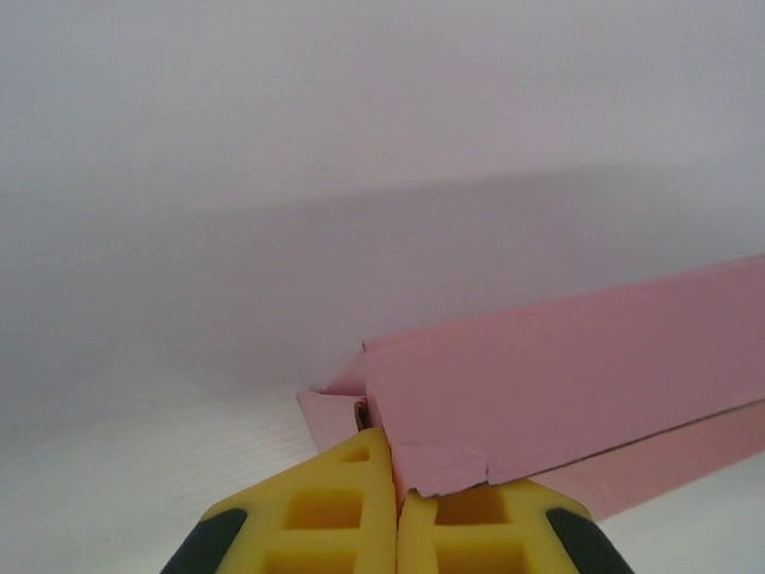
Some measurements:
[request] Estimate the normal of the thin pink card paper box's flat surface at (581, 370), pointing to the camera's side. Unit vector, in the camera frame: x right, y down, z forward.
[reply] (0.13, -0.66, -0.74)
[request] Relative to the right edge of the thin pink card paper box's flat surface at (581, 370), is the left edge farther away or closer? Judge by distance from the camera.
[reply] closer
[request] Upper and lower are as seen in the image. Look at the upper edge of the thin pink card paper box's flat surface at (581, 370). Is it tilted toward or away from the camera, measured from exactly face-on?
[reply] away
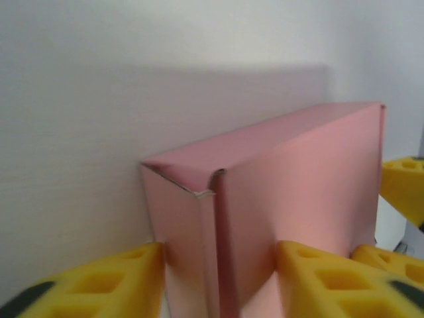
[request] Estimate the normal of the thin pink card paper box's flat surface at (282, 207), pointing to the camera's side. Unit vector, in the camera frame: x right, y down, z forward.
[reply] (0.66, 0.11, -0.74)
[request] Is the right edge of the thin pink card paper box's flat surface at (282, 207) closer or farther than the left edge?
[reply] farther
